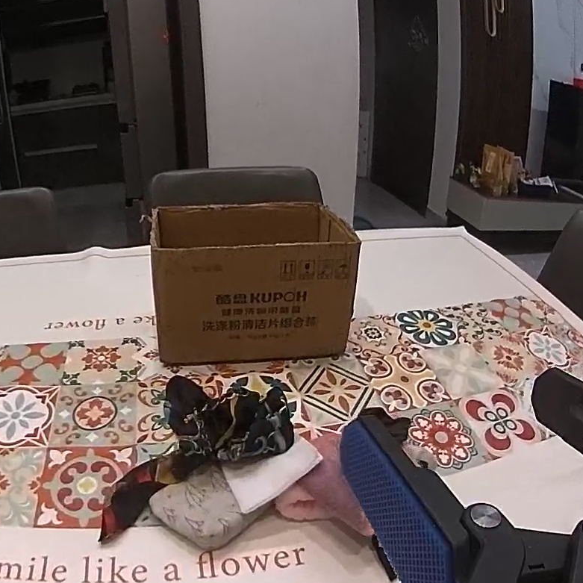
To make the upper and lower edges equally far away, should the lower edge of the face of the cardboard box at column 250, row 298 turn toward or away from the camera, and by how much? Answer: turn it 30 deg toward the camera
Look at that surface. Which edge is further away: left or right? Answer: the right edge
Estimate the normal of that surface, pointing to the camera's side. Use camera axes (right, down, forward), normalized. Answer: x=0.22, y=0.48, z=-0.85
